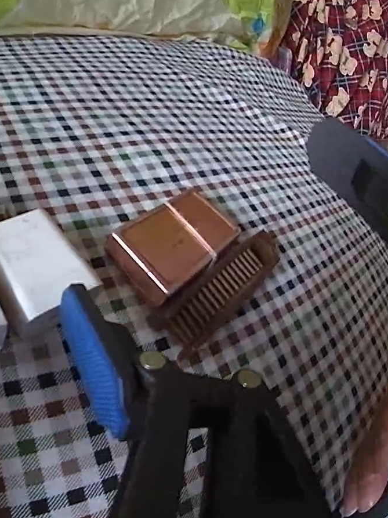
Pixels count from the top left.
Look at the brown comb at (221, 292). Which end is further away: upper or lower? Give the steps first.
Ends: lower (164, 344); upper (272, 234)
Axis, upper to lower (right, down, forward): (-0.55, 0.41, -0.72)
Result: the upper end

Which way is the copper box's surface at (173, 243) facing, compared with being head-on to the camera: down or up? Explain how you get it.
Normal (right, down, forward): (0.44, -0.60, -0.67)
Result: up

